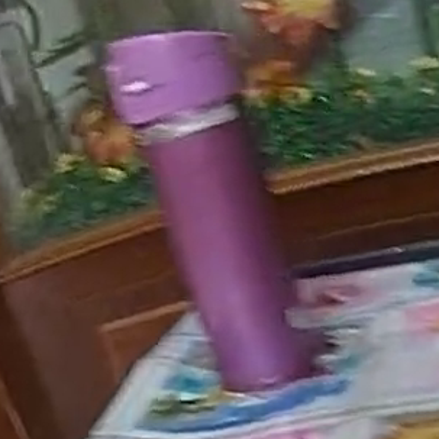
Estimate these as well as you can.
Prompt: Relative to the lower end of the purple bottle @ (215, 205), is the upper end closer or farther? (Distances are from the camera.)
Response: closer

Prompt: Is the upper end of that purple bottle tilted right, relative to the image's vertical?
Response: no

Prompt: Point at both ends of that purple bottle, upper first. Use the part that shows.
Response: (157, 26) and (276, 389)

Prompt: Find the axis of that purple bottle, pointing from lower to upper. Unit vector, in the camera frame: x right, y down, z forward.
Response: x=-0.31, y=-0.93, z=-0.19

